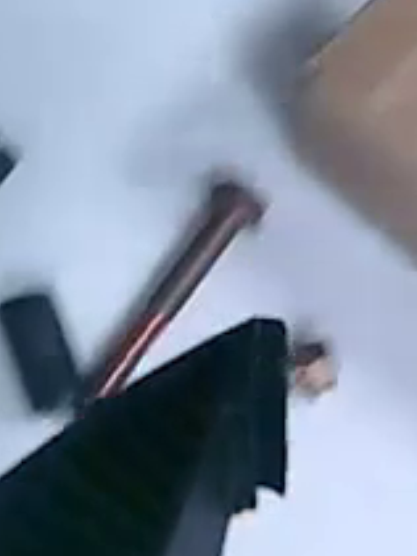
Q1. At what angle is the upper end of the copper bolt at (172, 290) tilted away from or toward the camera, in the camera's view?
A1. Away by 6°.

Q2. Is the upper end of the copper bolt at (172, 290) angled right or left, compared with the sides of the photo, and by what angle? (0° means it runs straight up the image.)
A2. Right by 36°.

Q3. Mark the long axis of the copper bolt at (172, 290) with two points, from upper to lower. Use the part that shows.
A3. (245, 188) and (96, 396)

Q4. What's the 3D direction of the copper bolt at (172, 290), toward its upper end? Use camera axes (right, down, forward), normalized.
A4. [0.57, -0.81, 0.13]

